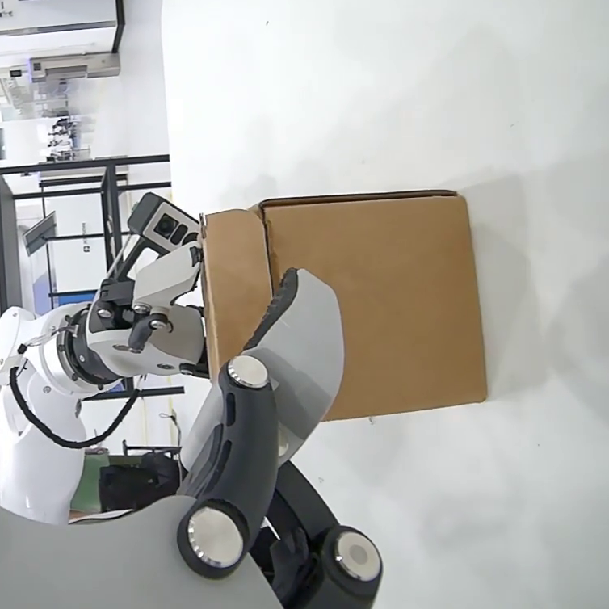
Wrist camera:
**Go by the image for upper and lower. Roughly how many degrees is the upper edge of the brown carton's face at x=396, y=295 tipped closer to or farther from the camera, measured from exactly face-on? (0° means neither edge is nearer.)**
2° closer

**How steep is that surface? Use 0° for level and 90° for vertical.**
86°

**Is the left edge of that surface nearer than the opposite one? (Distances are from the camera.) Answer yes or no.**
yes

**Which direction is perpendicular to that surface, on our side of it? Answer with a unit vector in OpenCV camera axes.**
x=0.44, y=0.06, z=-0.89

